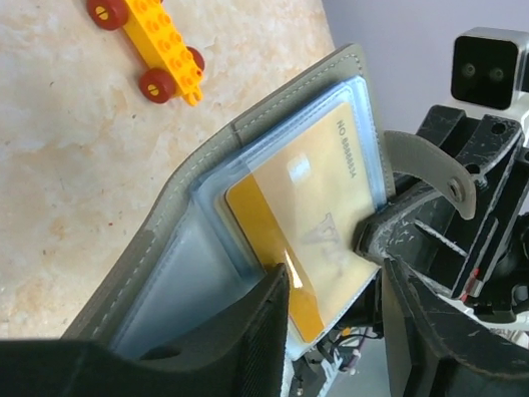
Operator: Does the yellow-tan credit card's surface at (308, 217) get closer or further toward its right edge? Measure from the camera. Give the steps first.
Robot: Normal (right, down, forward): x=0.57, y=0.31, z=-0.76
Result: further
